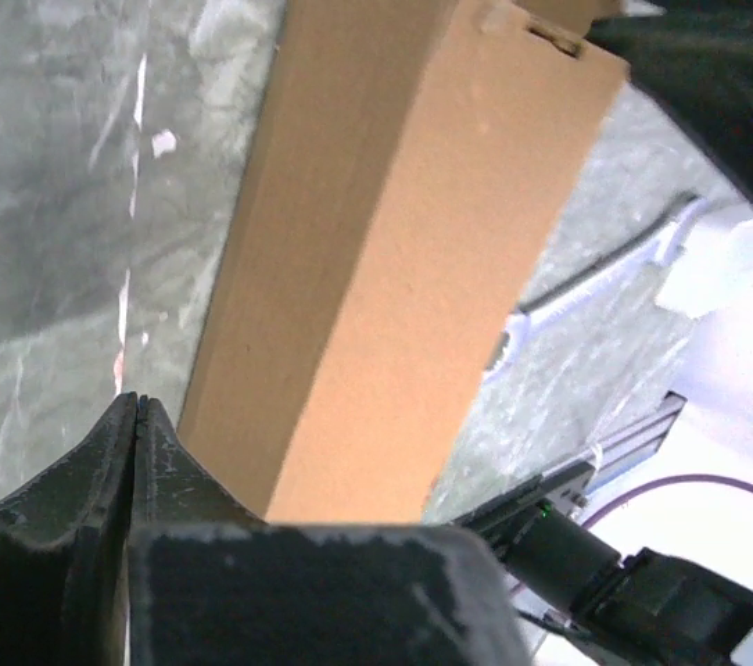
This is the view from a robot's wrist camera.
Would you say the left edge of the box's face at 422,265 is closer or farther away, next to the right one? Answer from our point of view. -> closer
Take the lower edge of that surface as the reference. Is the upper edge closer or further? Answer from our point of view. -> closer
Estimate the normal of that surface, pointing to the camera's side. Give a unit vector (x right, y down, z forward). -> [0.70, 0.45, -0.55]
